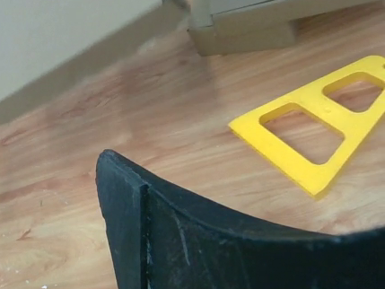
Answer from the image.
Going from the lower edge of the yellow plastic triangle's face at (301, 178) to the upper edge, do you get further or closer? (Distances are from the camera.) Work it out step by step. Normal (right, down, forward): [-0.30, -0.41, -0.86]
Result: Further.
